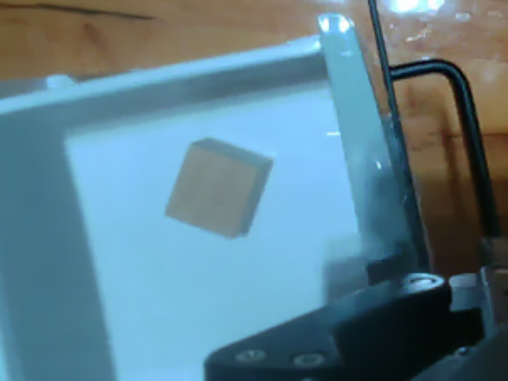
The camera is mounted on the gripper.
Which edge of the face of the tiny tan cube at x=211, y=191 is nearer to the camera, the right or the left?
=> right
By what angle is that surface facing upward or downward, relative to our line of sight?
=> 7 degrees down
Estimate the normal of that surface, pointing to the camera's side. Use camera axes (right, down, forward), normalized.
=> [-0.17, 0.11, -0.98]
